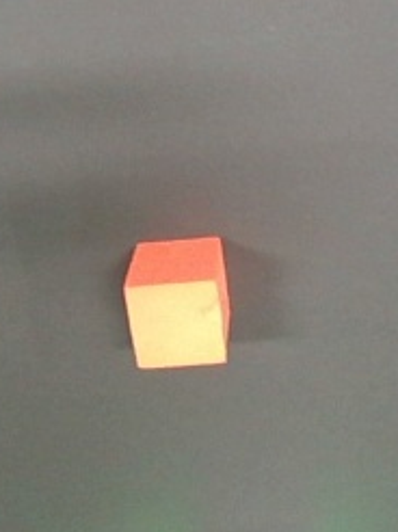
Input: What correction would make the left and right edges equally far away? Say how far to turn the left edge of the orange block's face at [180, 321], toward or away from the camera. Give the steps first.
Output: Normal (right, down, forward): x=-0.05, y=0.47, z=-0.88
Result: Turn it 5° toward the camera
